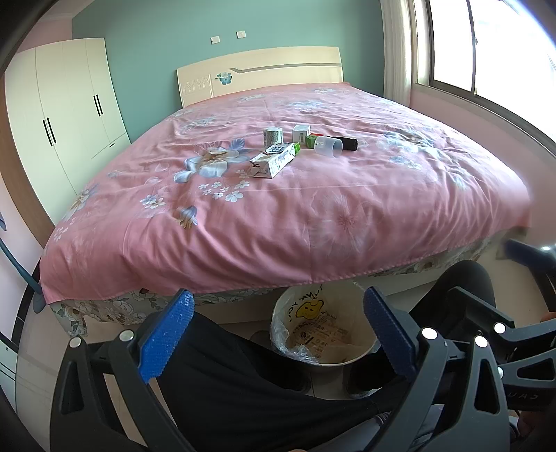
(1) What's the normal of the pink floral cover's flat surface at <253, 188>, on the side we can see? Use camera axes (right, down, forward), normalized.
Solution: [-0.11, -0.73, -0.67]
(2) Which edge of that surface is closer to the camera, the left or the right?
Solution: right
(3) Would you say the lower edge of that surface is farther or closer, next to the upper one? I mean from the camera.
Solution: closer
